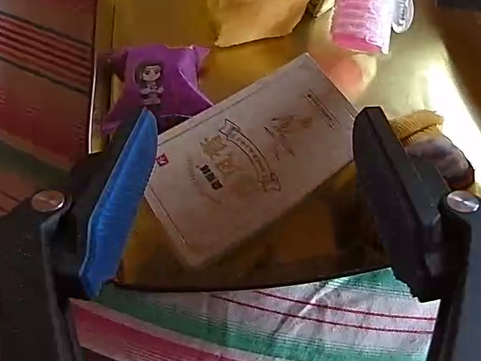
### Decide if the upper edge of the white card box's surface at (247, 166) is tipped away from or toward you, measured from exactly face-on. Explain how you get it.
Normal (right, down, forward): (0.09, -0.30, -0.95)
Result: away from me

